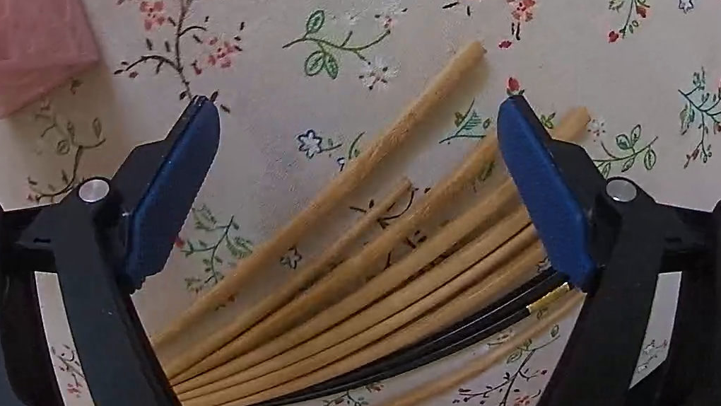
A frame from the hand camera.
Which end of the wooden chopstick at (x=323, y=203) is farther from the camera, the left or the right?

Left.

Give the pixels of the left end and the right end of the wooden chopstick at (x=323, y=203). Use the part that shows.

(x=154, y=343) and (x=479, y=43)

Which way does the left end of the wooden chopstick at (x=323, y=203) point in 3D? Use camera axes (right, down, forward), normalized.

x=-0.69, y=0.68, z=0.26

